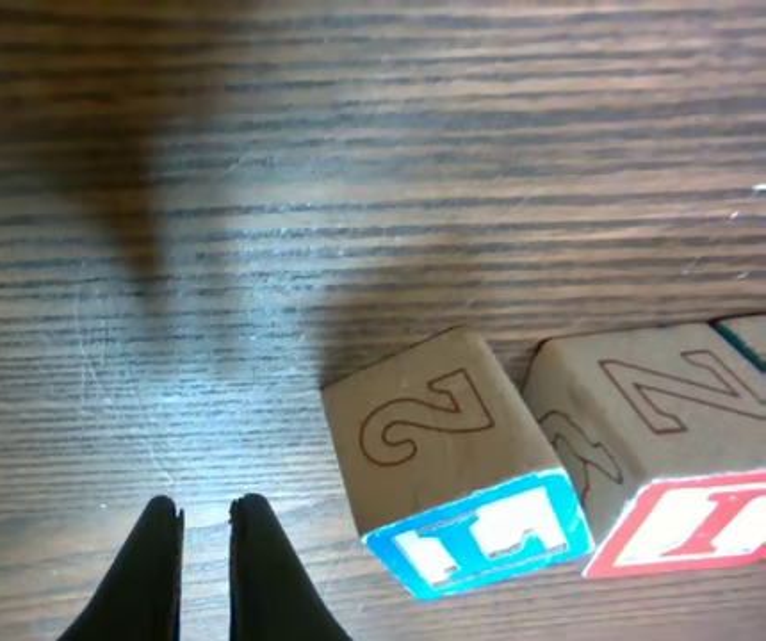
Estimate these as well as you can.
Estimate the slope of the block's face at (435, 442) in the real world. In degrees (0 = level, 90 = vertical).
88°
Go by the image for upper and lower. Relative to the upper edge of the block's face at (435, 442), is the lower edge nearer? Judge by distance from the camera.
yes
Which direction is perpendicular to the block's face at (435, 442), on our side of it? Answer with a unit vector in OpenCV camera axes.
(-0.33, -0.66, -0.68)
